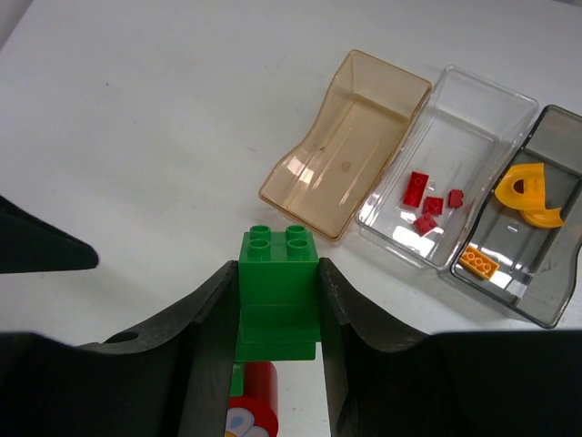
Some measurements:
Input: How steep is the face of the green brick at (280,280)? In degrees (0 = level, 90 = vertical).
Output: 35°
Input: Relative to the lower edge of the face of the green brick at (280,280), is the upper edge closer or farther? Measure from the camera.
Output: Closer
